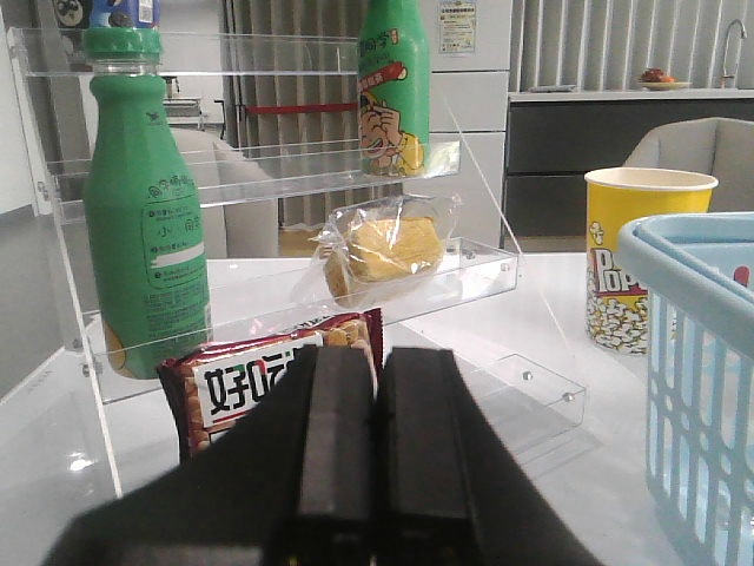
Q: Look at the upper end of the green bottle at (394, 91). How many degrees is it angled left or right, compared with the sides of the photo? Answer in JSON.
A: {"direction": "right", "degrees": 1}
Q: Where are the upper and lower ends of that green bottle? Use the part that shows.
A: (396, 0) and (393, 175)
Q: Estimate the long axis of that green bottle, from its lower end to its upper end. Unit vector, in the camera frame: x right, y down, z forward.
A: [0.01, -0.95, -0.31]
